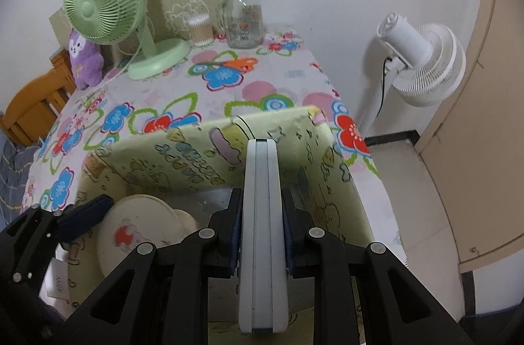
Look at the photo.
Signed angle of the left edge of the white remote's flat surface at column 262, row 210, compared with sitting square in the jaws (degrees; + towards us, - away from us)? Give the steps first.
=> Normal (right, down, forward): (0.01, -0.69, -0.72)
Line between the fingertips: (1.00, 0.00, 0.01)
Result: 0
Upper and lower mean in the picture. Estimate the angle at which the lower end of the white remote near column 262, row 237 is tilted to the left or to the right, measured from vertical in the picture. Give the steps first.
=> Ends: lower column 265, row 333; upper column 259, row 139
Result: 2 deg right.
